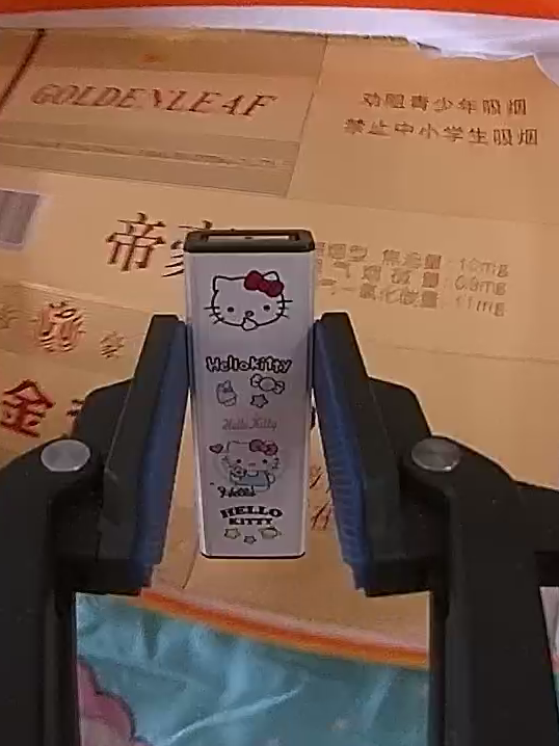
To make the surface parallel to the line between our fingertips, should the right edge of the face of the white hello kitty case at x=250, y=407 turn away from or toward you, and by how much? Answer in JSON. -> {"turn": "away", "degrees": 2}
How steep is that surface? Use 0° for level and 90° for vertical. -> 35 deg
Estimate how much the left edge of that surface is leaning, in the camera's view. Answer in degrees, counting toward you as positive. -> -2
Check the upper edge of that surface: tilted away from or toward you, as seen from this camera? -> Toward
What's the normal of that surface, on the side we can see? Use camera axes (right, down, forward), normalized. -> x=0.00, y=0.28, z=-0.96
